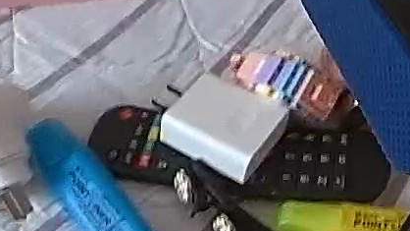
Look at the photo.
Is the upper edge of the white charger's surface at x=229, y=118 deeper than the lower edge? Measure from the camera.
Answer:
yes
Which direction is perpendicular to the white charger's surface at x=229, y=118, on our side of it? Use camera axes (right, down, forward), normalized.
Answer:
[0.04, -0.58, -0.81]
